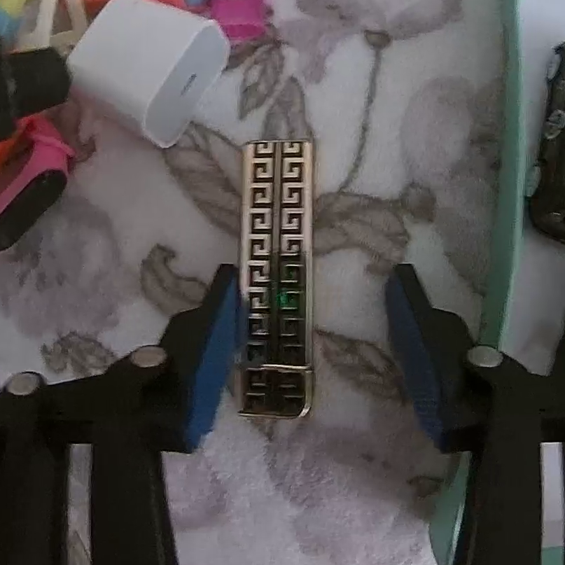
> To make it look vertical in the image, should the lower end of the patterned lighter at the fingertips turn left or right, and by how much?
0°
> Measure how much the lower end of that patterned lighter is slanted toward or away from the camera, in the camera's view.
toward by 3°
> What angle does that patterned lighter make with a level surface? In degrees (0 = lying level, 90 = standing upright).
2°
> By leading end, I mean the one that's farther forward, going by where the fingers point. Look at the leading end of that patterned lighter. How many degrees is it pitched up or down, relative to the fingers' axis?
up by 57°
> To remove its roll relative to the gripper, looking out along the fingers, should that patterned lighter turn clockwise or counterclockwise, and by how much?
turn it clockwise by 1°
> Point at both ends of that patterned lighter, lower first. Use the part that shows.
(x=279, y=419) and (x=279, y=139)
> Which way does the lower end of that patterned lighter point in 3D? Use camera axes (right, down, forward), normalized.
[0.00, 1.00, -0.04]
